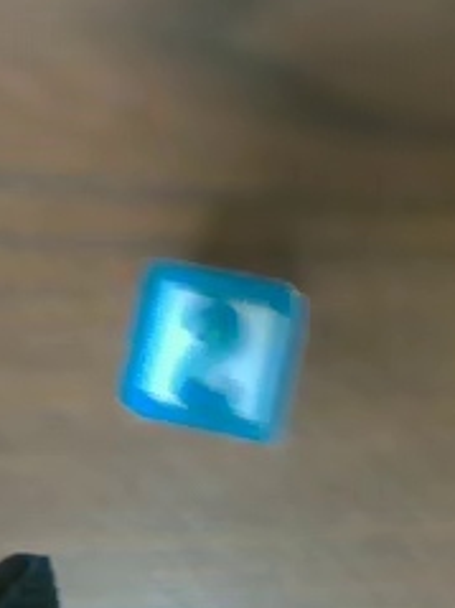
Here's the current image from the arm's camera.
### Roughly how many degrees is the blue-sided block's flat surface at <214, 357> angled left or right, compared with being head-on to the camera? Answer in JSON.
{"direction": "left", "degrees": 8}

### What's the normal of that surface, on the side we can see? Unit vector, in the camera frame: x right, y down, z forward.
x=-0.12, y=-0.09, z=-0.99

